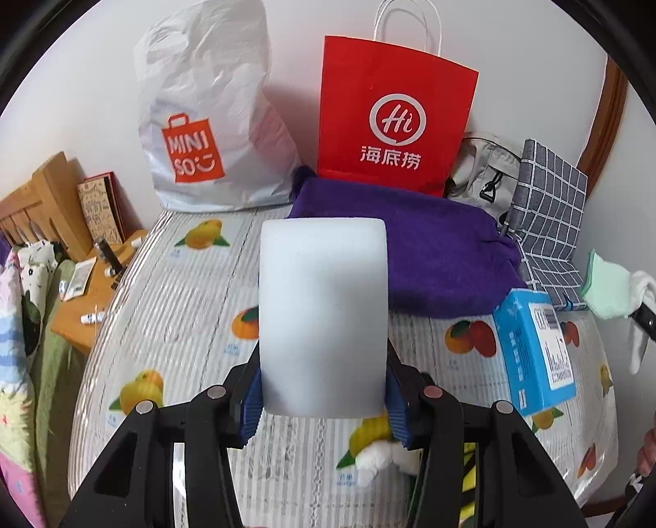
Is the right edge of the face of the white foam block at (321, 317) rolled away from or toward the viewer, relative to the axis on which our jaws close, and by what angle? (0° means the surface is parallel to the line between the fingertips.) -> 0°.
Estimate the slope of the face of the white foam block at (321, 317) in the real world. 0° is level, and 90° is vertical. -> 31°.
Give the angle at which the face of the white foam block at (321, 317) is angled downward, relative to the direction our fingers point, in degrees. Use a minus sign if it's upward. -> -21
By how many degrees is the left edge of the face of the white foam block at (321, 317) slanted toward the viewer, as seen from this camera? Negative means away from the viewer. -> 0
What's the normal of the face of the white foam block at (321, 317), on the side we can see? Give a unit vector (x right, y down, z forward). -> x=0.02, y=-0.16, z=-0.99
